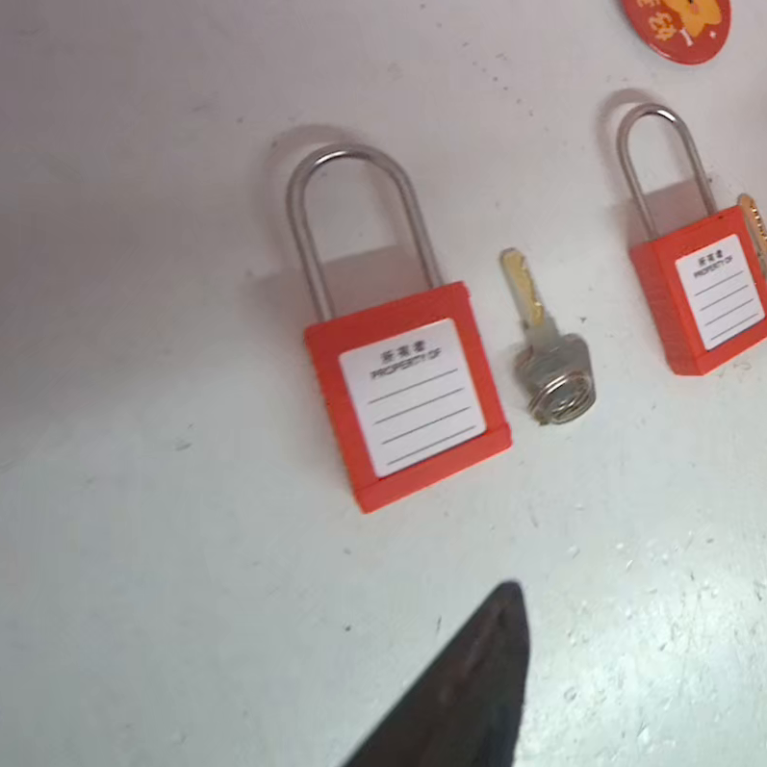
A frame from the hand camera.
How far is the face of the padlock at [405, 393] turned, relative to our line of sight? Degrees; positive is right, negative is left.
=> 7
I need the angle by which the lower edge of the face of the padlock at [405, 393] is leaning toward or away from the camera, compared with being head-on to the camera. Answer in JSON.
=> {"direction": "away", "degrees": 3}
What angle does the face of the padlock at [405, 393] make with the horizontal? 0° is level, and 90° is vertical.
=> 0 degrees
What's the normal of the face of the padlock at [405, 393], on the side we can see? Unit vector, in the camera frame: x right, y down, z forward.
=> x=0.10, y=0.04, z=-0.99
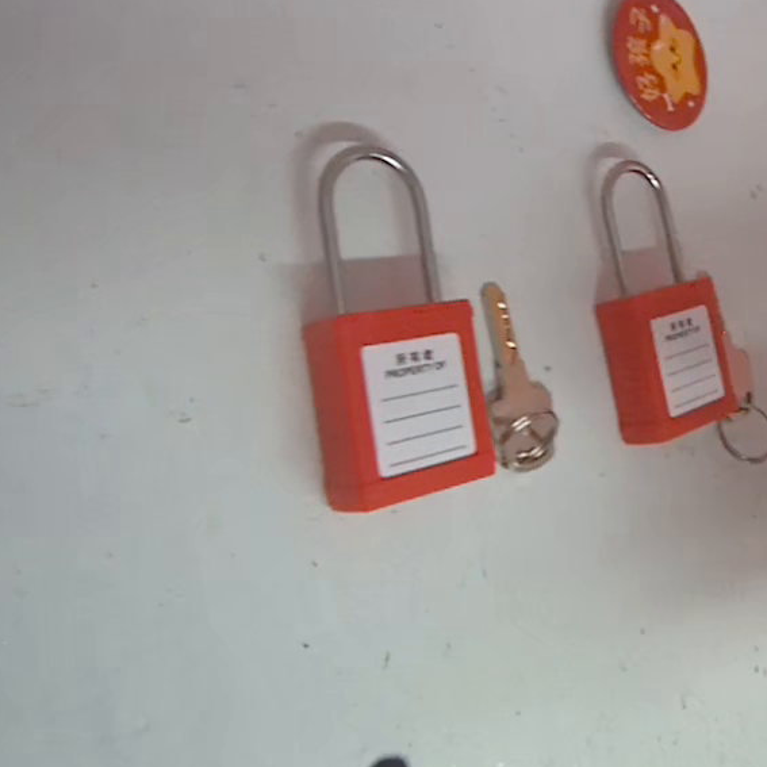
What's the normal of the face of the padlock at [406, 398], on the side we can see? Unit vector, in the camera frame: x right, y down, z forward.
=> x=0.45, y=-0.07, z=-0.89
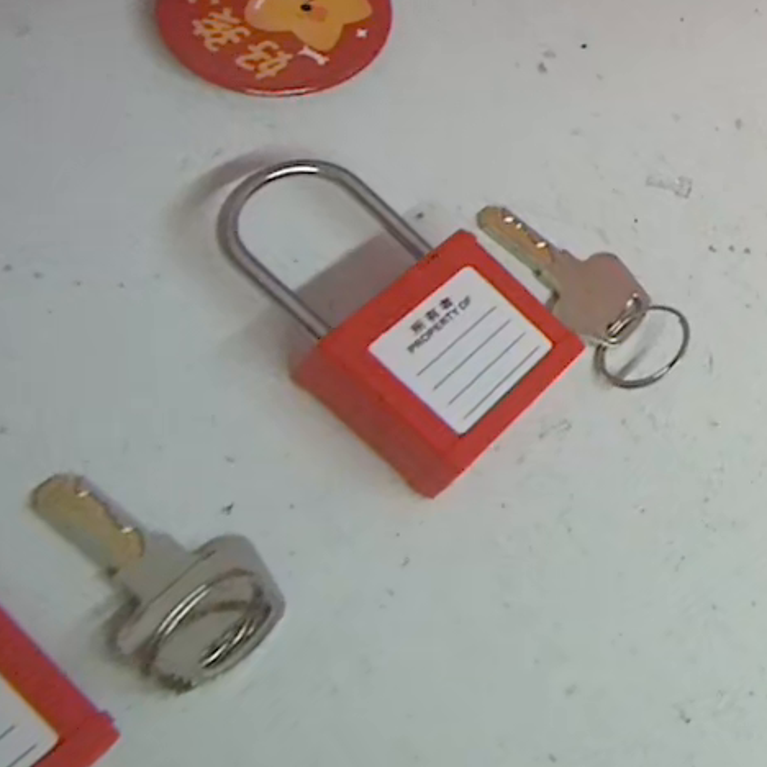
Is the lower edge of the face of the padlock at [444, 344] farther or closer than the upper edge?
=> closer
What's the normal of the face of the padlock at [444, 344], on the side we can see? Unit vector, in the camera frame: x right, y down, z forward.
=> x=0.24, y=-0.30, z=-0.92
